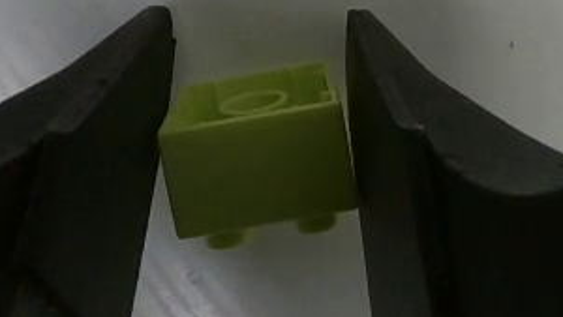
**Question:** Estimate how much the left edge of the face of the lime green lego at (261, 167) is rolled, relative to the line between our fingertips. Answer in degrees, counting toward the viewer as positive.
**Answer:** 3

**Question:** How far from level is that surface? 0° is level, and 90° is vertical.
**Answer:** 4 degrees

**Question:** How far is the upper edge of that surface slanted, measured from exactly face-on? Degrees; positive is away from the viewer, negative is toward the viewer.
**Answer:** -17

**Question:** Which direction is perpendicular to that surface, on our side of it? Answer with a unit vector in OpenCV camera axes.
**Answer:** x=0.04, y=0.28, z=-0.96

